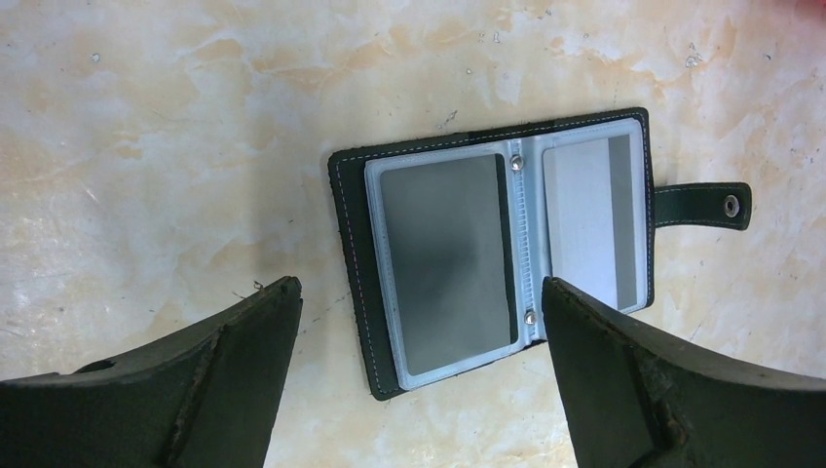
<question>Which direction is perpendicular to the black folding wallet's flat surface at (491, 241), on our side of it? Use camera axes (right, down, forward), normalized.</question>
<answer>x=0.33, y=0.15, z=-0.93</answer>
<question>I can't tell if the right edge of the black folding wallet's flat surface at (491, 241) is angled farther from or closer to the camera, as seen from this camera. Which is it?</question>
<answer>Farther from the camera.</answer>
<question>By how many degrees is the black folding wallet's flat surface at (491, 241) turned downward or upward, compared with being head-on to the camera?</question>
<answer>11° downward.</answer>
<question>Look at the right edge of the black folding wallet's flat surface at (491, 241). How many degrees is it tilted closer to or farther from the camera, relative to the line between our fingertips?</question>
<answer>20° farther from the camera.</answer>
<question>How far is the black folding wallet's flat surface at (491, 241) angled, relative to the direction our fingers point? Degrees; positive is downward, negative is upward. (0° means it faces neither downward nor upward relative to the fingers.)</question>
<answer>-40</answer>
